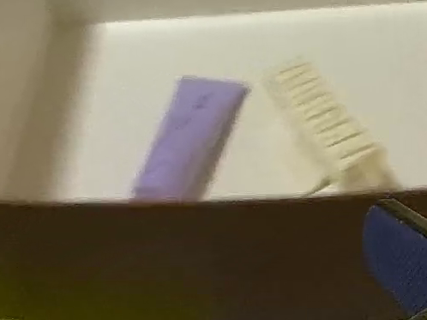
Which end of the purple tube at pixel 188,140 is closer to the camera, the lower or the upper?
The lower end
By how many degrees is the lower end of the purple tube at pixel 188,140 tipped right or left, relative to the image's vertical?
Left by 25°
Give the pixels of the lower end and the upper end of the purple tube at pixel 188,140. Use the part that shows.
154,209 and 220,71
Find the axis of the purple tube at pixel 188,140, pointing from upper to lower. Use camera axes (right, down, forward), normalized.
[-0.28, 0.68, -0.68]
